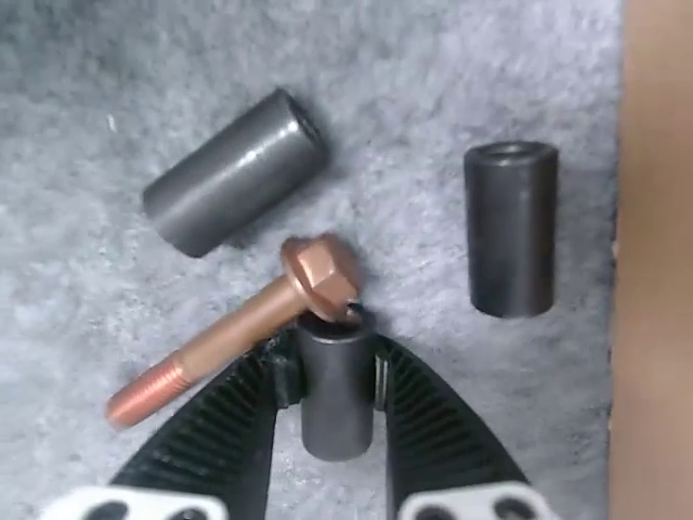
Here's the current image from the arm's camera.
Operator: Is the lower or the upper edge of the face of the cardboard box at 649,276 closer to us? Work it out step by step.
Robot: Normal (right, down, forward): x=-0.98, y=0.16, z=0.07
Result: the upper edge
